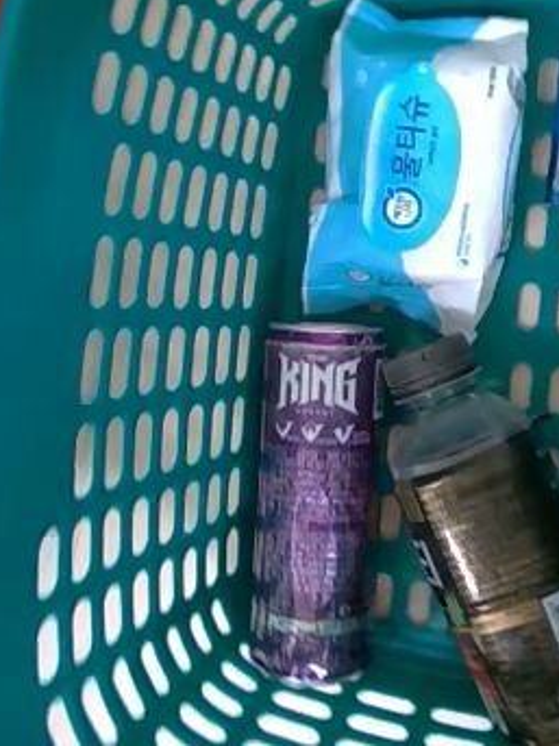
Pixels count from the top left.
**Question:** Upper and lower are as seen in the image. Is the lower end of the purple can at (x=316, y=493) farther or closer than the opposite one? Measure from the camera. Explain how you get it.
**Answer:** Ends: lower (x=311, y=684); upper (x=321, y=323)
Axis, upper to lower (right, down, forward): [-0.03, 1.00, 0.10]
Result: Farther.

